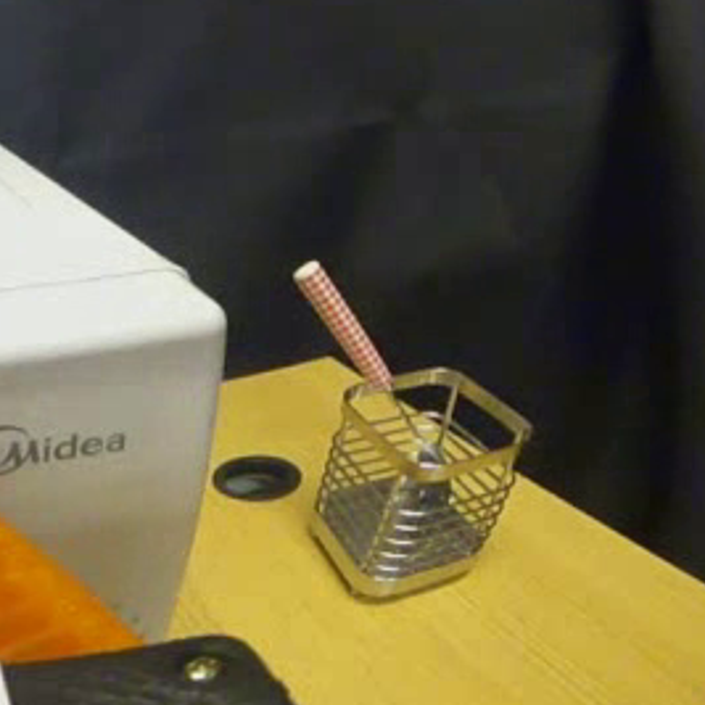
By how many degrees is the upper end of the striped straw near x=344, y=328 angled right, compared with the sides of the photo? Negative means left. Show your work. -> Ends: upper x=301, y=265; lower x=385, y=391
Result: -34
